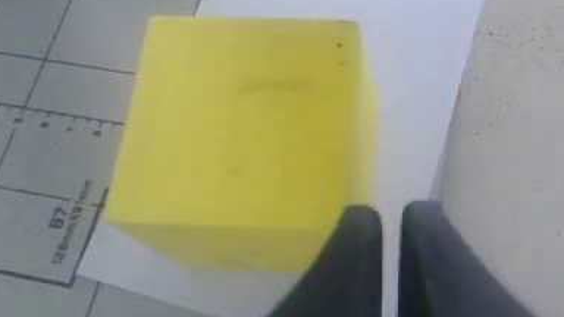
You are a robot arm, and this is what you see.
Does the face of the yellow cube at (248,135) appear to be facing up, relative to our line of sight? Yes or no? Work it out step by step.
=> Normal (right, down, forward): [-0.17, -0.35, -0.92]
Result: yes
